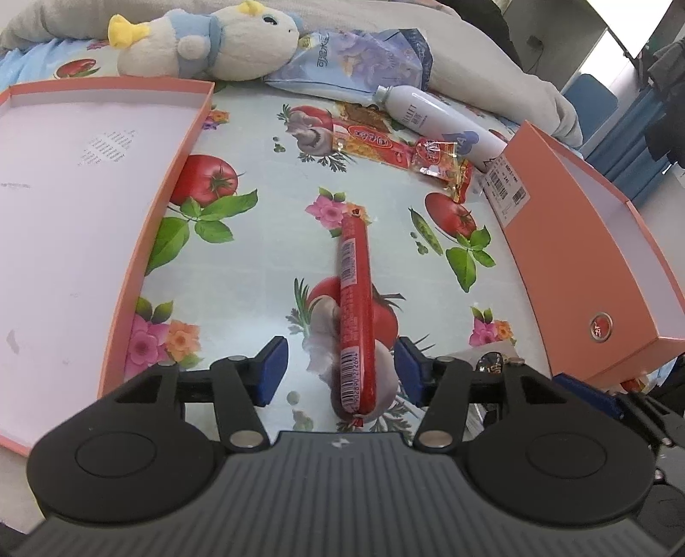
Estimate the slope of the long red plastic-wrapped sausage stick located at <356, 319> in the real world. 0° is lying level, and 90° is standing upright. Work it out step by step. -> Ends: upper <352, 210>; lower <358, 426>
Axis, lower to upper (right, down, forward): [0.00, -0.82, 0.58]
Up: [0.35, -0.53, -0.77]
Result: 1 degree
